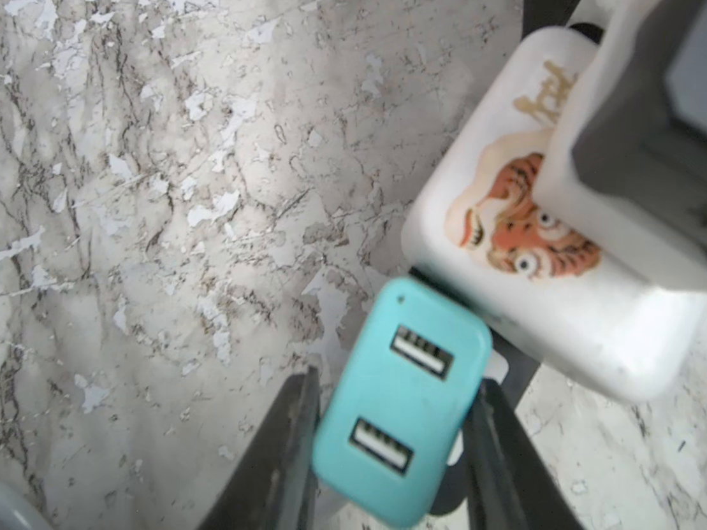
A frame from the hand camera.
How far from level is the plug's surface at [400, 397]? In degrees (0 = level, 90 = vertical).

3 degrees.

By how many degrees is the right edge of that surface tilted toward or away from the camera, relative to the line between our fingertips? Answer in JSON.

{"direction": "toward", "degrees": 1}

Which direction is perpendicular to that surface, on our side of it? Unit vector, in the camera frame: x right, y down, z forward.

(-0.10, 0.00, -0.99)

